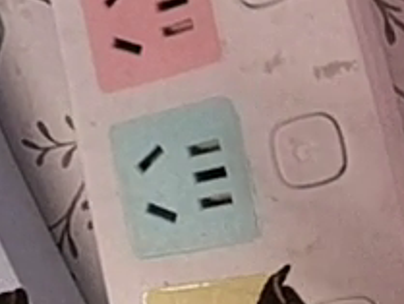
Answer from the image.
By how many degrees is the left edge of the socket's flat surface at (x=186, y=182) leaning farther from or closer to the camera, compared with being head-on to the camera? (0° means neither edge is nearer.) farther by 24 degrees
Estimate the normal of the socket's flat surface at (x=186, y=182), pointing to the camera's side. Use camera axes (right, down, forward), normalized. x=-0.38, y=0.07, z=-0.92
